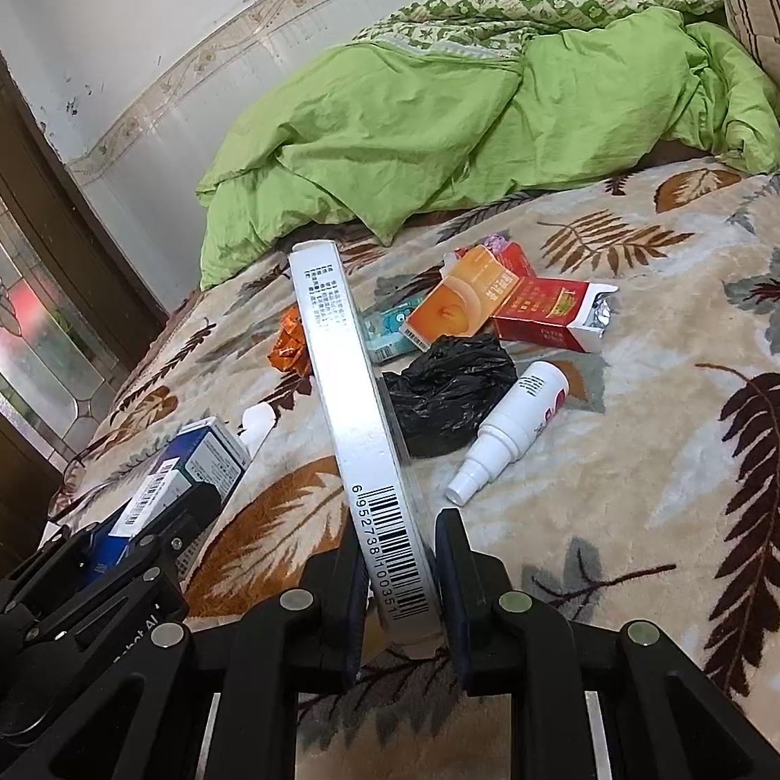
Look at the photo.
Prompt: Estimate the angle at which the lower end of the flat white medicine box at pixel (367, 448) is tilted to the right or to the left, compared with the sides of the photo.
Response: 16° to the right

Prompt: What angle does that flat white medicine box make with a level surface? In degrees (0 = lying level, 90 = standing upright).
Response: 43°

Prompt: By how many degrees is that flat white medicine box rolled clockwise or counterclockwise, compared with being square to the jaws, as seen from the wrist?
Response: 17° counterclockwise

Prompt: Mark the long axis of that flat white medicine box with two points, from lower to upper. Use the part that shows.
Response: (428, 654) and (312, 240)

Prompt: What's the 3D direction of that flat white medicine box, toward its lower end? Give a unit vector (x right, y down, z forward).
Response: [0.27, 0.94, -0.18]

